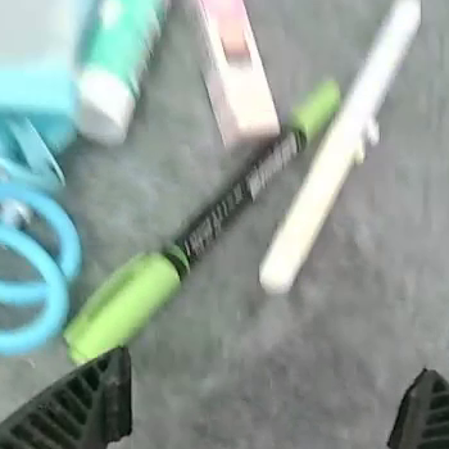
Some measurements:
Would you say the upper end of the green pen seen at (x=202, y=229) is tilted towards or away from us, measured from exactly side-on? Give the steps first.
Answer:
Ends: upper (x=341, y=89); lower (x=71, y=361)
Axis, lower to upper (right, down, forward): [0.61, -0.62, 0.50]
Result: Away from us
